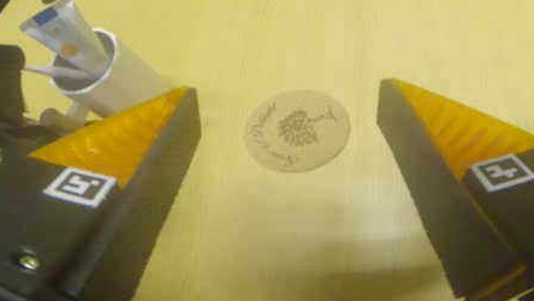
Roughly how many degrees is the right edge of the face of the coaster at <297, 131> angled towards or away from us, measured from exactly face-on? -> towards by 16 degrees
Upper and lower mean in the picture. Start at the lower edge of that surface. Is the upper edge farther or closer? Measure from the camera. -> farther
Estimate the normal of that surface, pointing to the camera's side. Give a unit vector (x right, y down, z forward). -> (-0.32, -0.28, -0.91)
